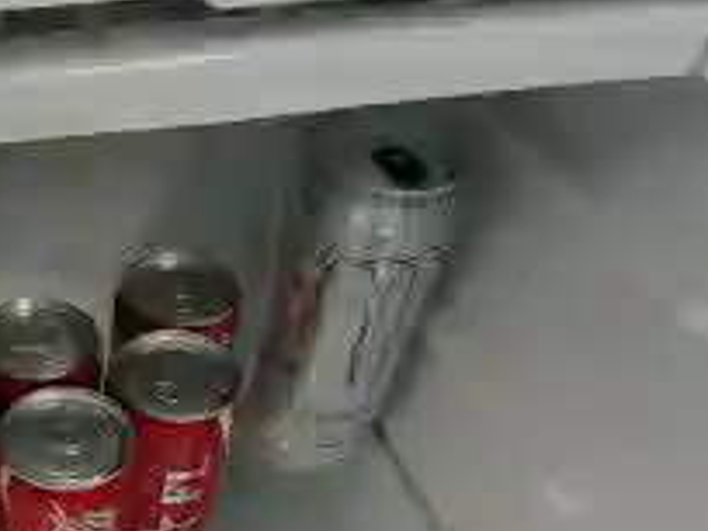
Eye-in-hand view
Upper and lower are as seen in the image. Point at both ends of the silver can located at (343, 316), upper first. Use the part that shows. (410, 141) and (285, 468)
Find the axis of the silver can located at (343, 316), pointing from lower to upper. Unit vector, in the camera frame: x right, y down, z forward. x=0.26, y=-0.83, z=-0.50
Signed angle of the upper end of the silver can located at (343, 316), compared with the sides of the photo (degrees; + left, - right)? -21
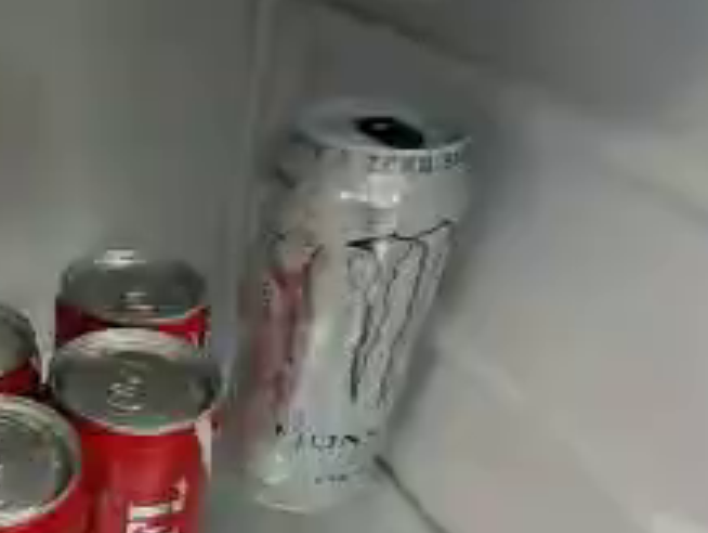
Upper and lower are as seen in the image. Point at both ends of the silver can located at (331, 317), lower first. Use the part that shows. (285, 508) and (382, 104)
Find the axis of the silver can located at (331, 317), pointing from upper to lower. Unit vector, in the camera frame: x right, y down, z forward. x=-0.17, y=0.90, z=0.40
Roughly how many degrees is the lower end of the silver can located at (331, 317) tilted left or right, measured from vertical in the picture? left by 13°
